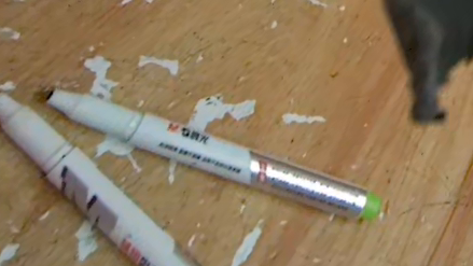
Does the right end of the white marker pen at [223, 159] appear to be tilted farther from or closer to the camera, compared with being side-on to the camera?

Farther from the camera.

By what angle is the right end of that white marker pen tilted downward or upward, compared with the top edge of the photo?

19° downward.

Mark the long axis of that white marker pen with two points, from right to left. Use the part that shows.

[382, 214] and [47, 98]

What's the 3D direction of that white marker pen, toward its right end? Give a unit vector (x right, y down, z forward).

x=0.87, y=0.39, z=0.29

